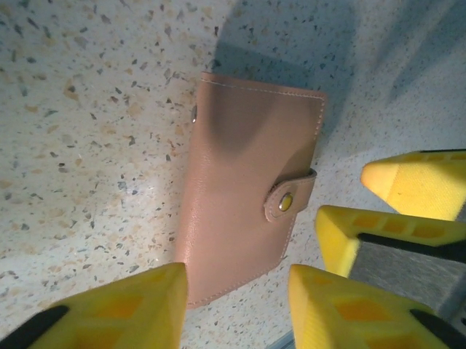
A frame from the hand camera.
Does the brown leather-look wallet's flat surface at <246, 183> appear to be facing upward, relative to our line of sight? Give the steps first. Normal (right, down, forward): x=0.61, y=0.36, z=-0.71
Result: no
